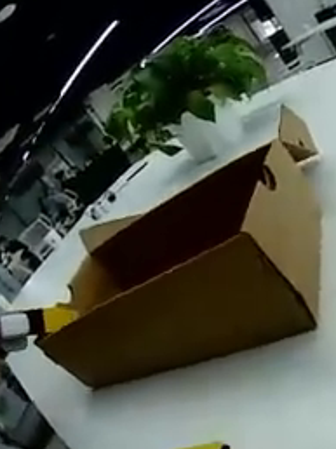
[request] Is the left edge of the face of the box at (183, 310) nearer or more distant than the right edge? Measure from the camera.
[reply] More distant.
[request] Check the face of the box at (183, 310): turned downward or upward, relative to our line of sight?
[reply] Down.
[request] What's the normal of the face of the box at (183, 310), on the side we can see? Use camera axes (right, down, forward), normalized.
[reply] [-0.33, 0.55, -0.77]
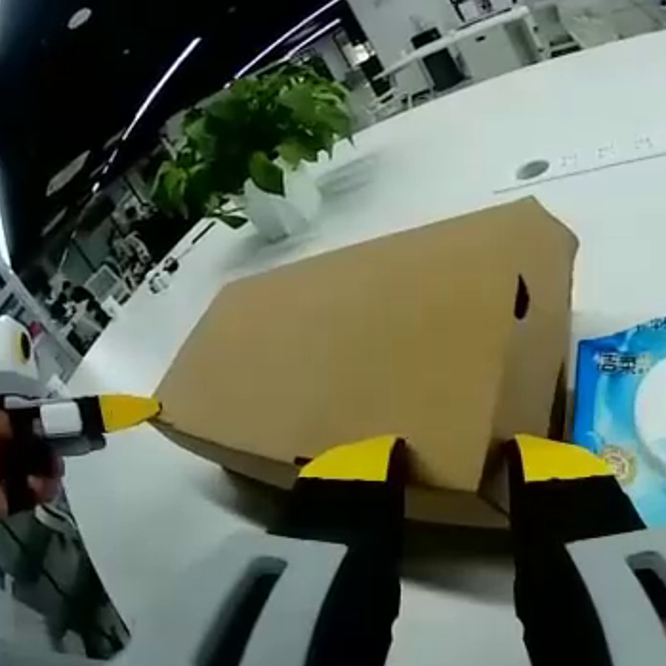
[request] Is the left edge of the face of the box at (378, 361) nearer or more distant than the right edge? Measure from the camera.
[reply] More distant.
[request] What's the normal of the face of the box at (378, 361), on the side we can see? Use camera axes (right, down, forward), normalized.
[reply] [-0.62, -0.58, -0.54]
